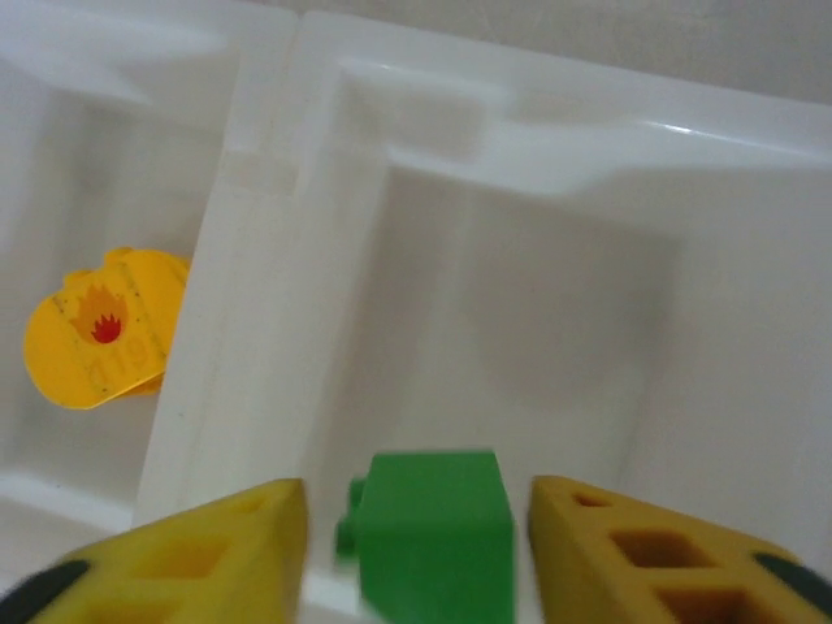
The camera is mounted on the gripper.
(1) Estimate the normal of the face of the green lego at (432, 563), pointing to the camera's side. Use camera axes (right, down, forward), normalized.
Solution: x=-0.11, y=0.07, z=-0.99
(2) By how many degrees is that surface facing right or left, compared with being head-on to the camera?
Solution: Left by 6°
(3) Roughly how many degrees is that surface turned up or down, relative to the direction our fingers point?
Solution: Up by 22°
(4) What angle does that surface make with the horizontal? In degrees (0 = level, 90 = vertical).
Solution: 4°
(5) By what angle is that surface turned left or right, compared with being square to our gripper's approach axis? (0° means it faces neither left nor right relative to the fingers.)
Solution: Left by 7°
